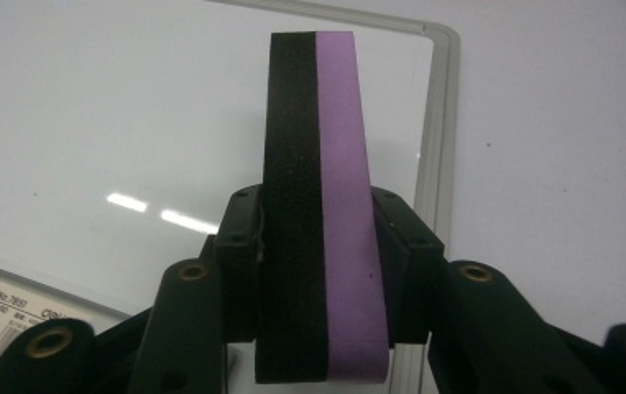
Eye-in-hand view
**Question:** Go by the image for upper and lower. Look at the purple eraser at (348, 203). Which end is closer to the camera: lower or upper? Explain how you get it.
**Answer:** Ends: lower (361, 381); upper (334, 31)
Axis, upper to lower (right, down, forward): x=0.02, y=0.87, z=-0.50
Result: lower

